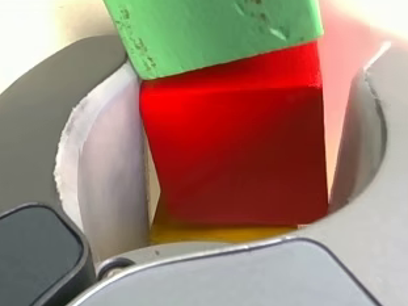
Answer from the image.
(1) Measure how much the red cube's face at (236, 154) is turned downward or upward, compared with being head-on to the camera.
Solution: downward by 38 degrees
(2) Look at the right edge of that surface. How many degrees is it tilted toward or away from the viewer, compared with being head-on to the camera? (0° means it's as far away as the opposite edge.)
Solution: toward the viewer by 3 degrees
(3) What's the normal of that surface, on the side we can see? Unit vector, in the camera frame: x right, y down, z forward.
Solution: x=-0.09, y=0.62, z=-0.78
